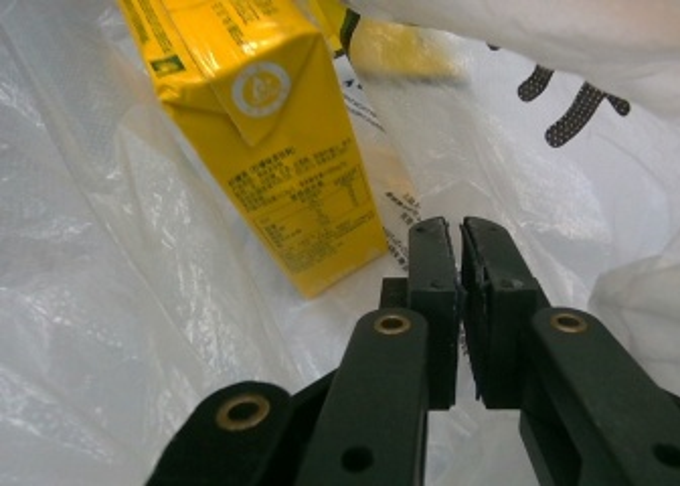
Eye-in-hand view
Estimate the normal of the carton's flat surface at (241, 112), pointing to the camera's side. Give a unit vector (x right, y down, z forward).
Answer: (0.41, 0.68, -0.60)
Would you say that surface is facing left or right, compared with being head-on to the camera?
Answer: right
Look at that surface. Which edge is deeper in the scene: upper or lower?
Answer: the lower edge
